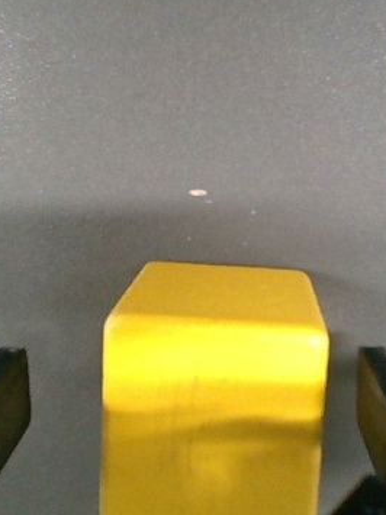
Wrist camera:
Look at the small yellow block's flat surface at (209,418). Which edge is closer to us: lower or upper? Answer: The upper edge.
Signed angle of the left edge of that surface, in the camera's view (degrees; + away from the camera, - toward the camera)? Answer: -5
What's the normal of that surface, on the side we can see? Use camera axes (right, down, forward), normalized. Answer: [0.04, 0.21, -0.98]
